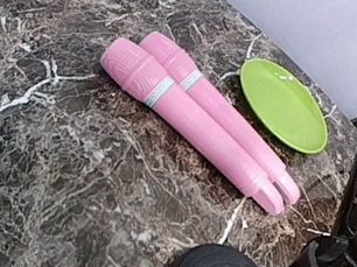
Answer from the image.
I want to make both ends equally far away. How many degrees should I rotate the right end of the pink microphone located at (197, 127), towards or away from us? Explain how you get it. Ends: right (282, 212); left (108, 47)
Axis, left to right (right, down, forward): (0.73, 0.68, 0.06)
Result: turn it 5° towards us
